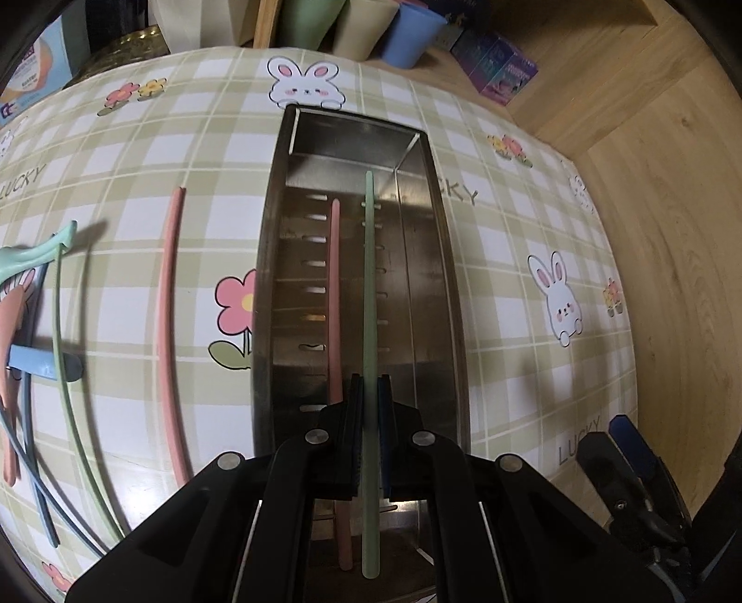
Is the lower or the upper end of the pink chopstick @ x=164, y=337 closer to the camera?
The lower end

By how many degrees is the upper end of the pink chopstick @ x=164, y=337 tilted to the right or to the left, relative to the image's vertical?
To the left by 1°

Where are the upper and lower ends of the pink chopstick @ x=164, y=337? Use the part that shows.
x=180, y=187 and x=186, y=486

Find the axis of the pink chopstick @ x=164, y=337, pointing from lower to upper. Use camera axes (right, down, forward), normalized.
(-0.16, -0.96, 0.25)

